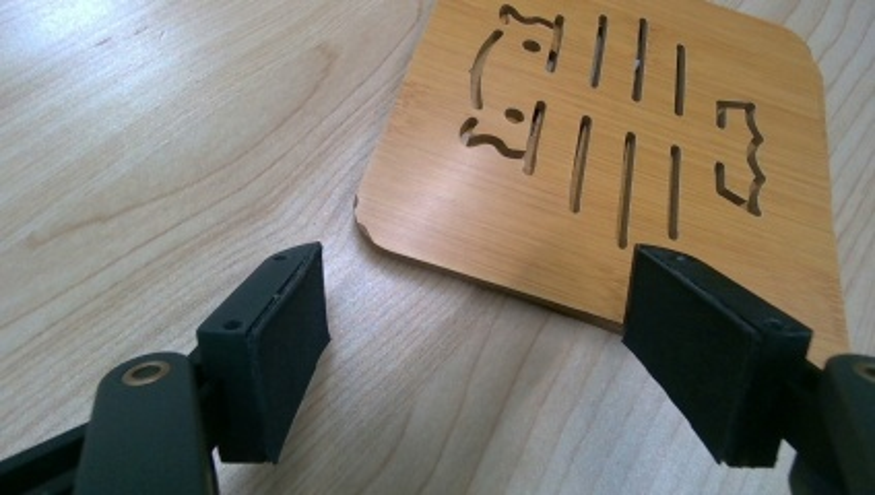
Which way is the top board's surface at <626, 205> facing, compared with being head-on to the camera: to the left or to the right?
right

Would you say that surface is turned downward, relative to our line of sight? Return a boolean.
false

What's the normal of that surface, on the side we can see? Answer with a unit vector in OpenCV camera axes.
x=0.15, y=-0.39, z=-0.91

